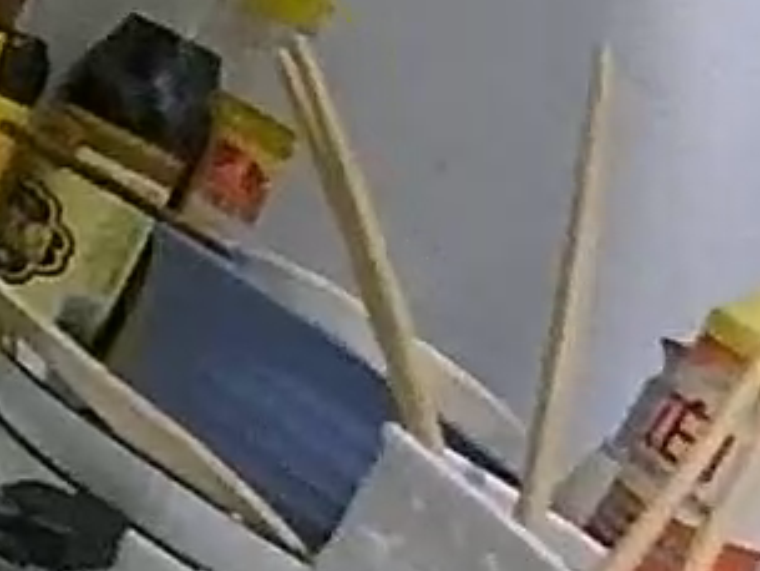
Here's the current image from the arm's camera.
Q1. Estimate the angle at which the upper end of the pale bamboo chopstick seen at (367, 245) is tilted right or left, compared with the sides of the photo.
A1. Left by 18 deg

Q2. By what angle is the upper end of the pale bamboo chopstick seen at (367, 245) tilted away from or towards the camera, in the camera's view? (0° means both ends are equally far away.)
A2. Away from the camera by 3 deg

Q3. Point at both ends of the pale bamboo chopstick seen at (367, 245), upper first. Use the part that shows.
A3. (292, 42) and (429, 452)

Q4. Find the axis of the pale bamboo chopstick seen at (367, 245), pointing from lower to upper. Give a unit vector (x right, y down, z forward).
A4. x=-0.26, y=-0.97, z=0.03

